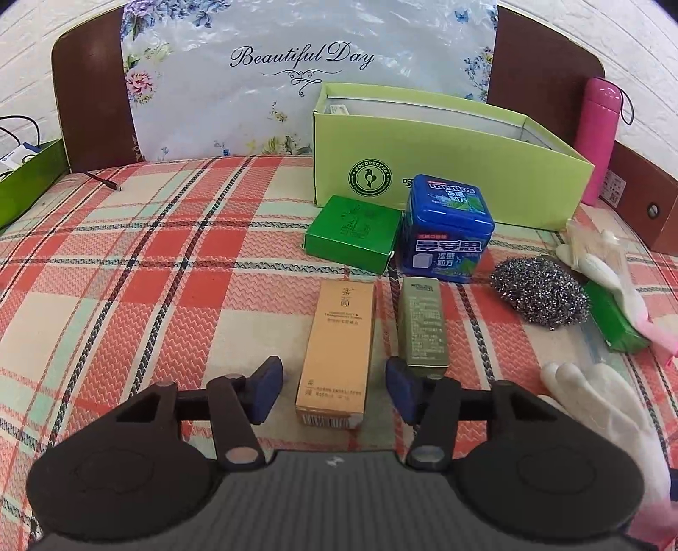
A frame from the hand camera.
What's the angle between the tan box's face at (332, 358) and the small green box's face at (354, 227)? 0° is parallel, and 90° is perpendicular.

5°

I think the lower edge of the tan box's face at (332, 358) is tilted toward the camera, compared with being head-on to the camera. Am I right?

yes

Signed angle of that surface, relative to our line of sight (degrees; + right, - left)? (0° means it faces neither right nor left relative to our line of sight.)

-4

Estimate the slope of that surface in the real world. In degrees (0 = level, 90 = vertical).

6°

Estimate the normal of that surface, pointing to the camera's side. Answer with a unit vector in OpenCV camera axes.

[-0.05, -0.71, -0.70]

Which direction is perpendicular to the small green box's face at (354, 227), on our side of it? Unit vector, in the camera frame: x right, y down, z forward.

[0.04, -0.70, -0.71]

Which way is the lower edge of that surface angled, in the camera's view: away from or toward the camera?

toward

